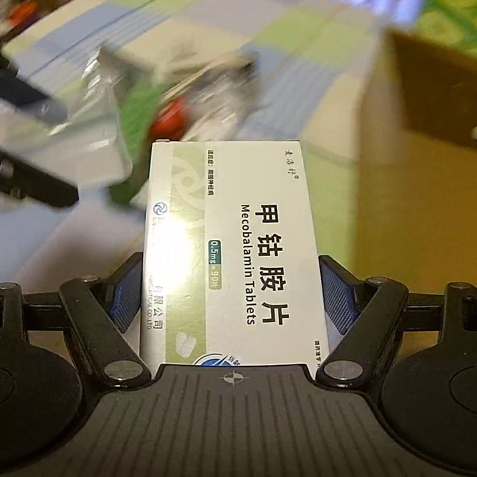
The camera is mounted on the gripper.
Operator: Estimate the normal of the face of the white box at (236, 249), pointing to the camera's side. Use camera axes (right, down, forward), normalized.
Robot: [0.04, -0.41, -0.91]
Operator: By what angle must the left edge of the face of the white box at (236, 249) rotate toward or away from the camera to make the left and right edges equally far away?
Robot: Turn it 2 degrees away from the camera.
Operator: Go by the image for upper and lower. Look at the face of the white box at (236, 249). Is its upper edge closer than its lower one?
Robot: No.
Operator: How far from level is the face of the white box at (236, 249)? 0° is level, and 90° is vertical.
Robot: 8 degrees.
